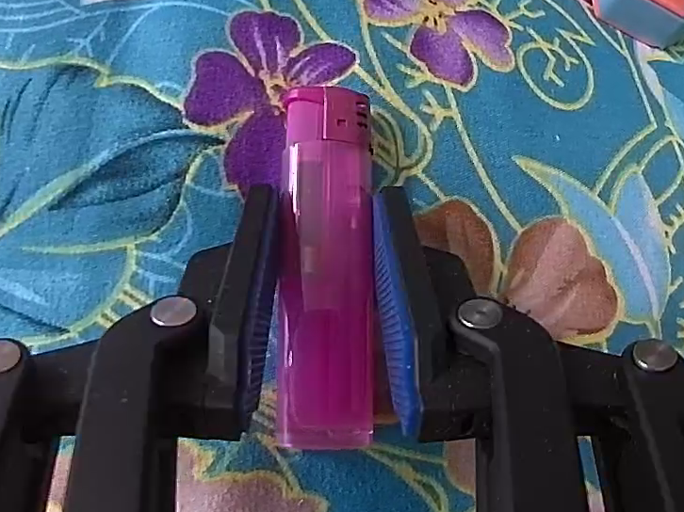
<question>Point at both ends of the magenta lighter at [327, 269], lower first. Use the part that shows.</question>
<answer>[328, 451] and [325, 85]</answer>
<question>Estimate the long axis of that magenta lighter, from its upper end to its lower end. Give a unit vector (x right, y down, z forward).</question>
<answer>x=0.01, y=1.00, z=-0.08</answer>
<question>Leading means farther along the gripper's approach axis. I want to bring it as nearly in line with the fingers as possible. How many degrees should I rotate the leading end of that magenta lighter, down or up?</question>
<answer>turn it 50 deg down</answer>
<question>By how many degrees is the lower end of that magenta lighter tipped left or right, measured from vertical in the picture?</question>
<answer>0 deg</answer>
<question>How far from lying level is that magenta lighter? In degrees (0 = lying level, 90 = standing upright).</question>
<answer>5 deg</answer>
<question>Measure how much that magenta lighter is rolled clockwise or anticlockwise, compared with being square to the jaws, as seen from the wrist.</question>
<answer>0 deg</answer>
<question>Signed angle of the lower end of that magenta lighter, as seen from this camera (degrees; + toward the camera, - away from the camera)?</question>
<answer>3</answer>
